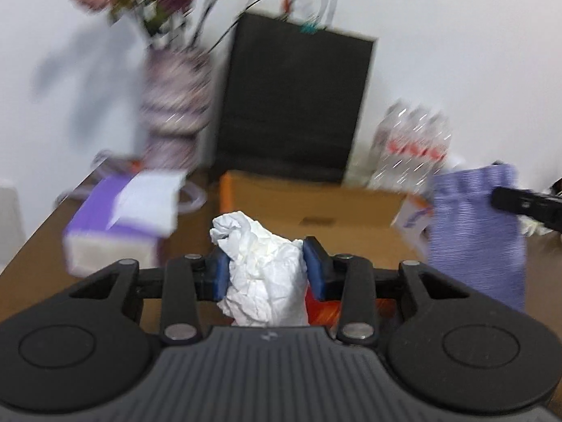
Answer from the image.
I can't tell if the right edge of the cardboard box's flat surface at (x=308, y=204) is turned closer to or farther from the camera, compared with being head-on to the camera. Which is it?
farther from the camera
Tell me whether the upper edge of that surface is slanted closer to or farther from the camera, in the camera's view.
closer to the camera
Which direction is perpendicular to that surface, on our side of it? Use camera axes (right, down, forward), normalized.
(0.20, 0.49, -0.85)
